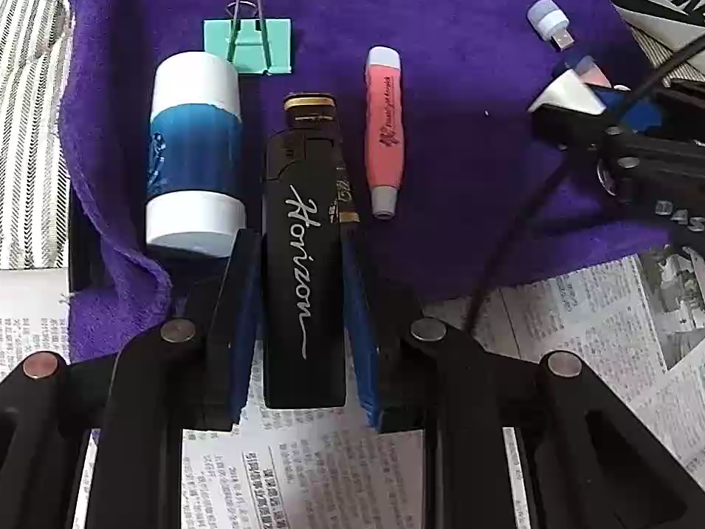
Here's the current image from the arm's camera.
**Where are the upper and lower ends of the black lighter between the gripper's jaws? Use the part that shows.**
(308, 93) and (303, 410)

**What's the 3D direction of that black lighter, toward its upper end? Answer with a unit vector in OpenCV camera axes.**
[-0.02, -0.98, 0.20]

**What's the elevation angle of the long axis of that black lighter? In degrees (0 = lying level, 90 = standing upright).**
2°

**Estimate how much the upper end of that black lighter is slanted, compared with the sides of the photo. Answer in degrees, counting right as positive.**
1

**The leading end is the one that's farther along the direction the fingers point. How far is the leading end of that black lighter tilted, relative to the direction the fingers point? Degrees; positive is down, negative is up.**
-46

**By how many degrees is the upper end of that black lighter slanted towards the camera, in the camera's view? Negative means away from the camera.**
-15

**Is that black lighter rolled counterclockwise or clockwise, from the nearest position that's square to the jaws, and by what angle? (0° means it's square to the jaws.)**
2° clockwise

